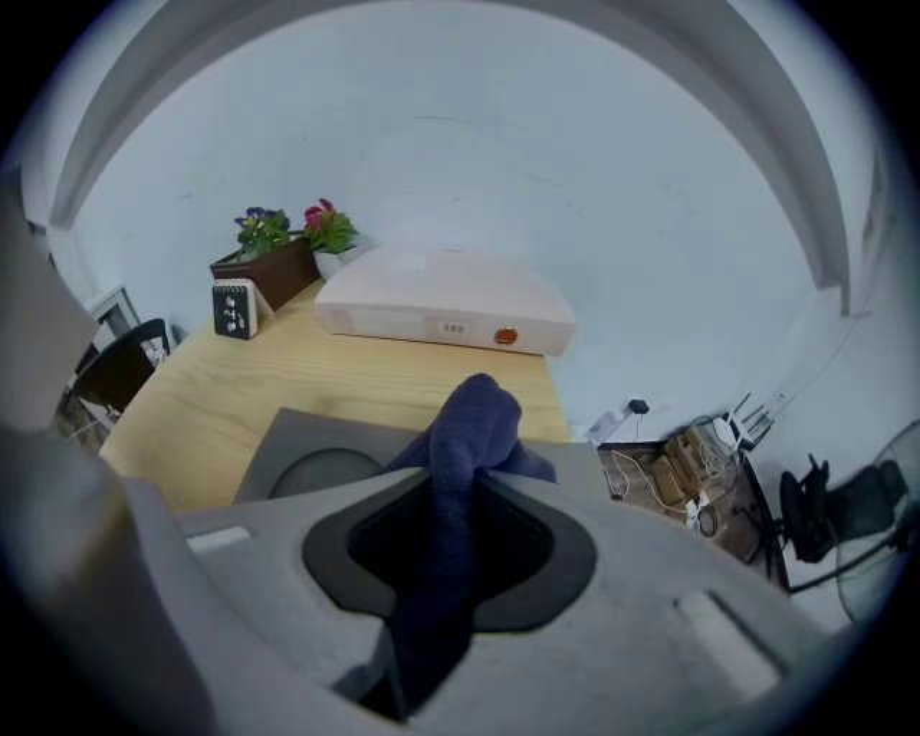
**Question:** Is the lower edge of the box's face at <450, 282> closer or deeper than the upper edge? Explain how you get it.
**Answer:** Normal (right, down, forward): x=0.11, y=-0.69, z=-0.71
Result: Closer

